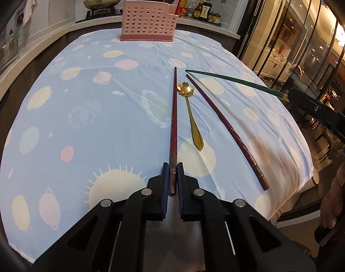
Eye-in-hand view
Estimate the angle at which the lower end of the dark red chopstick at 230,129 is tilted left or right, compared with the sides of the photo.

right by 35 degrees

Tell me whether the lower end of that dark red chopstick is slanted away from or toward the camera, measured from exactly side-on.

toward the camera

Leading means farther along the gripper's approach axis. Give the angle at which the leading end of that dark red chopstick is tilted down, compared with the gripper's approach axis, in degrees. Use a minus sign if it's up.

-42

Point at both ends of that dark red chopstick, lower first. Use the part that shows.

267,189 and 186,74

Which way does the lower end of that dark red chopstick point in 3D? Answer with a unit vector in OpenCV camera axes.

(0.39, 0.79, -0.47)

